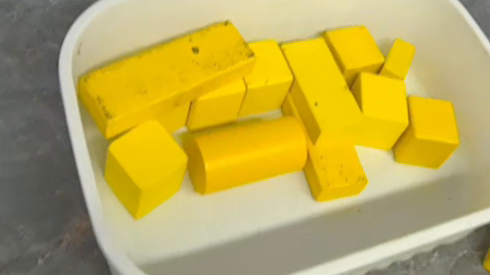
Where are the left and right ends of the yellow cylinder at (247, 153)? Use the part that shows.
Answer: (188, 166) and (306, 140)
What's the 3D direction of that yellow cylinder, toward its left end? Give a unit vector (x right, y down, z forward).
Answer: x=-0.90, y=0.17, z=-0.40
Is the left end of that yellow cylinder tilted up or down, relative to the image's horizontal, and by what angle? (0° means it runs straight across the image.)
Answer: 12 degrees down.
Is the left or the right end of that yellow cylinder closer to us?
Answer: The left end.
